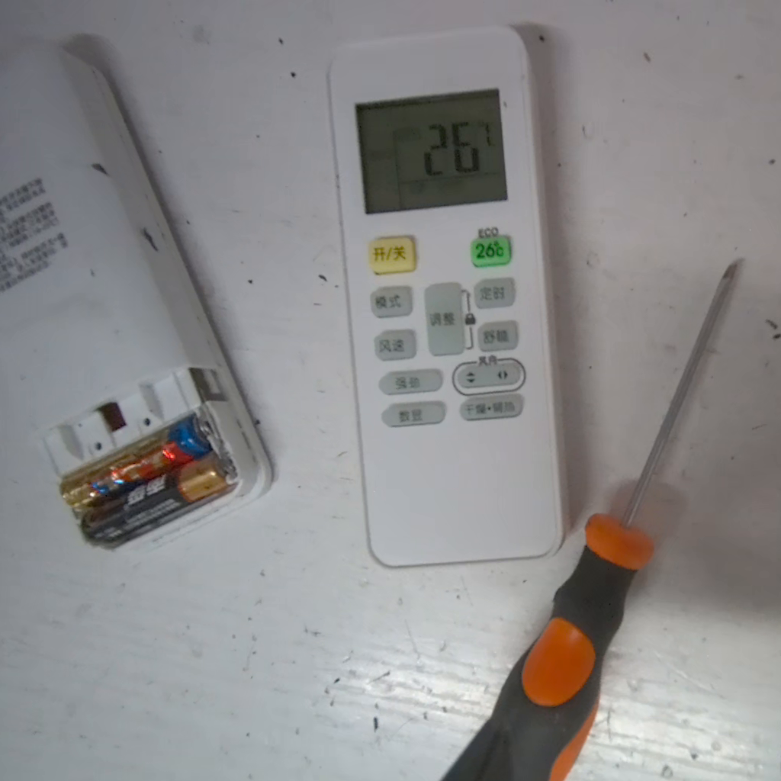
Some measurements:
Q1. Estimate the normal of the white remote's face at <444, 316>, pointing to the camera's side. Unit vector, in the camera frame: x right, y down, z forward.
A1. [-0.49, -0.06, -0.87]

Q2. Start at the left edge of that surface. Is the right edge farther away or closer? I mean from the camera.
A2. Closer.

